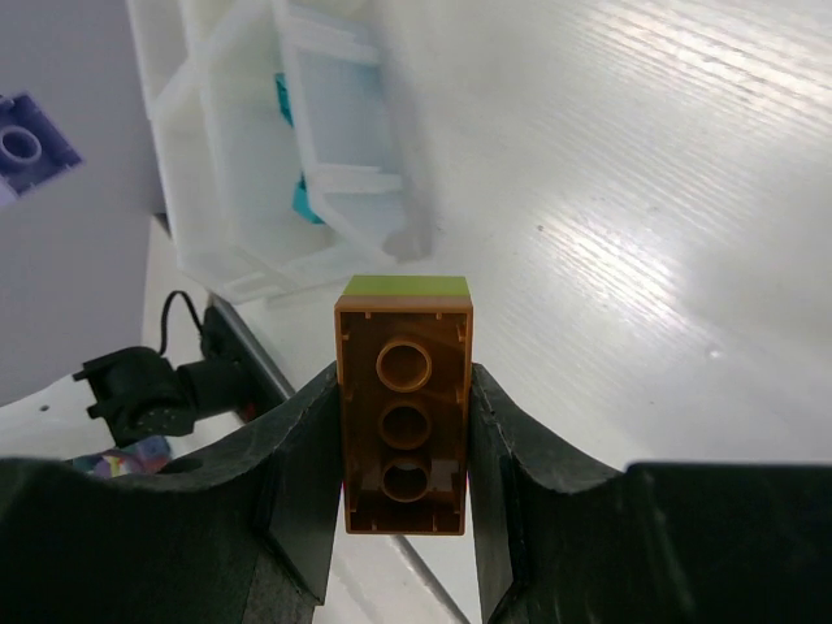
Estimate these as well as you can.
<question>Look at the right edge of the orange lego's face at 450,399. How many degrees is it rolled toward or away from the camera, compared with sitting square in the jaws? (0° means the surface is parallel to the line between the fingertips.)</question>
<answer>toward by 1°</answer>
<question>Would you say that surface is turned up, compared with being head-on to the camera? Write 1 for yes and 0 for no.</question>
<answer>0</answer>
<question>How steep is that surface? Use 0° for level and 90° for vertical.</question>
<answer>43°</answer>
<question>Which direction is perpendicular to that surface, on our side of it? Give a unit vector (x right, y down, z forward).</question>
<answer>x=-0.04, y=0.26, z=-0.96</answer>
